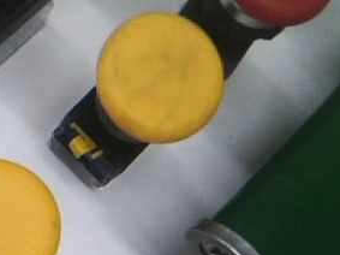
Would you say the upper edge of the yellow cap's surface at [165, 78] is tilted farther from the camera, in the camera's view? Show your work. Normal (right, down, forward): x=0.34, y=-0.27, z=-0.90
Result: yep
